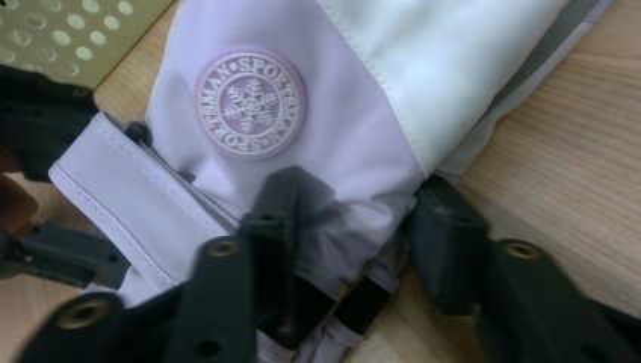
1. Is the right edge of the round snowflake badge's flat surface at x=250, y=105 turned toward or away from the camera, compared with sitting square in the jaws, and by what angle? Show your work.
Normal (right, down, forward): [0.03, 0.22, -0.97]
Line between the fingertips: [1.00, 0.01, 0.01]
Result: Away by 1 degree.
